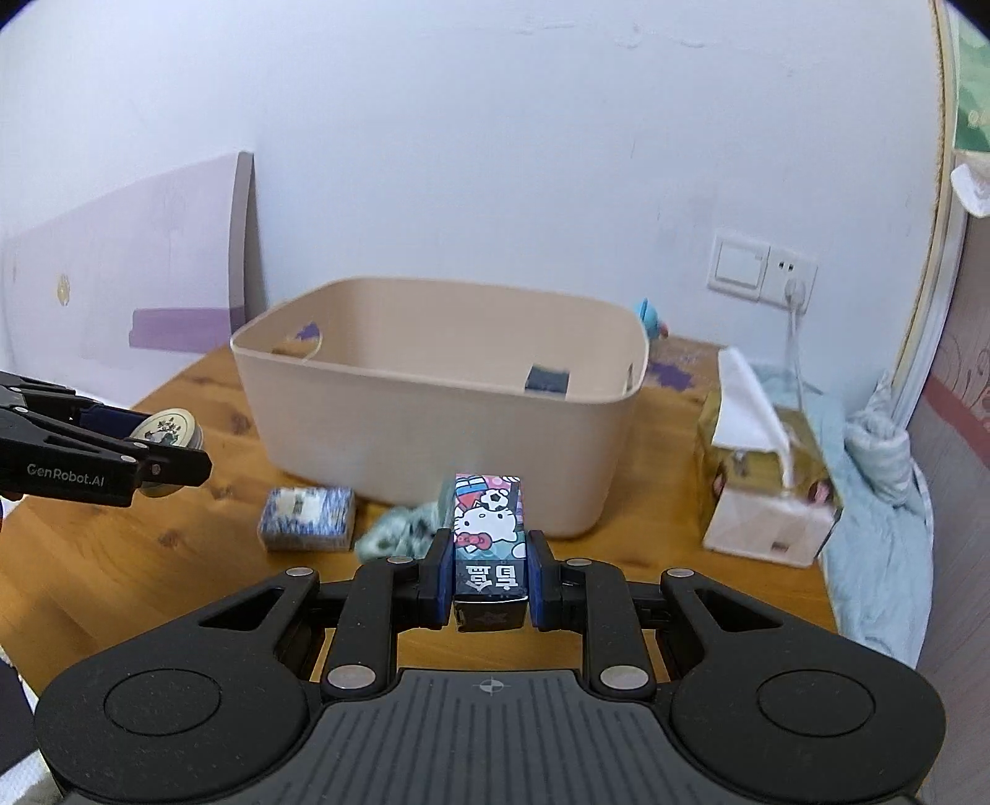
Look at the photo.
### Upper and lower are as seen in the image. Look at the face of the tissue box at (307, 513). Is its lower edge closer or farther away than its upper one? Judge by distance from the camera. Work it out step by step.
Normal (right, down, forward): (0.04, -0.86, -0.51)
Result: Closer.

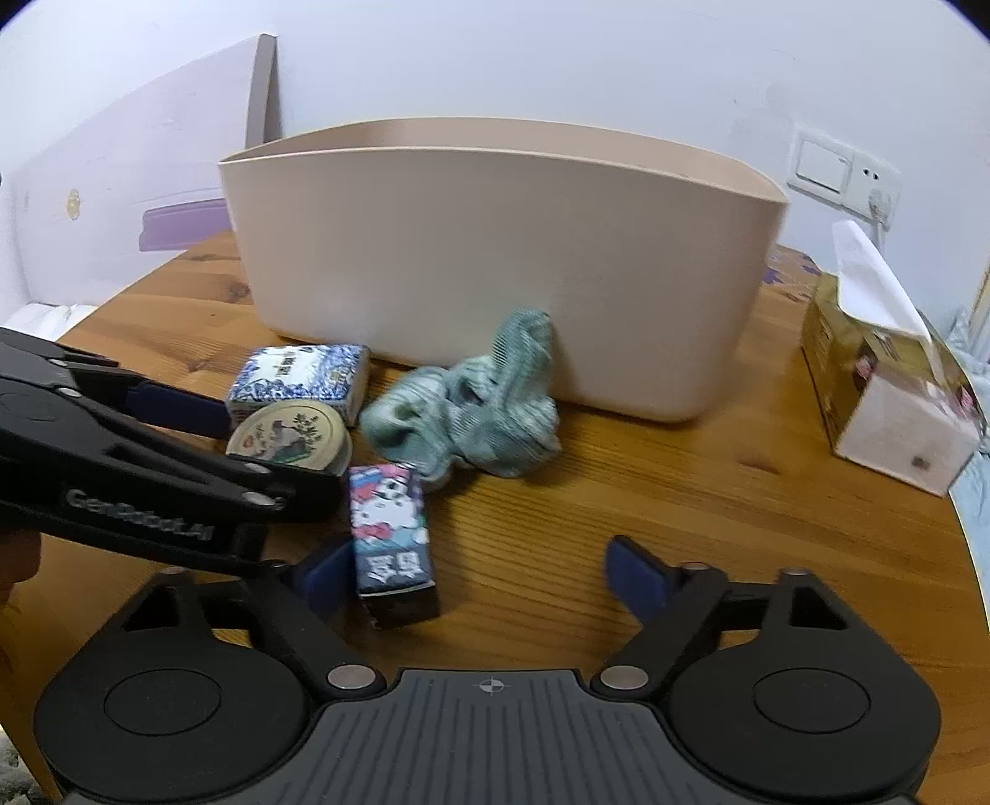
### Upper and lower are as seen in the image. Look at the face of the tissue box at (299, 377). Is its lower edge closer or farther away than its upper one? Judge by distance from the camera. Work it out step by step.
Normal (right, down, forward): (0.03, -0.76, -0.65)
Result: Closer.

